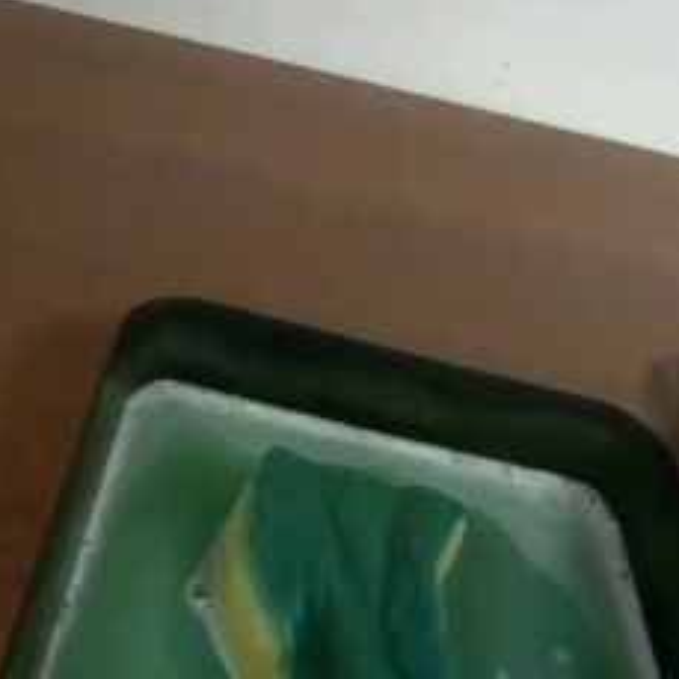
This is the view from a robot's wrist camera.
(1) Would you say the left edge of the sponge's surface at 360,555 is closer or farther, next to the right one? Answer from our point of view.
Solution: Closer.
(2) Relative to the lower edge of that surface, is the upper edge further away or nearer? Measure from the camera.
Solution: Further away.
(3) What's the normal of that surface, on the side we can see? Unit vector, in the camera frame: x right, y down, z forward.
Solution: [0.24, -0.73, -0.64]
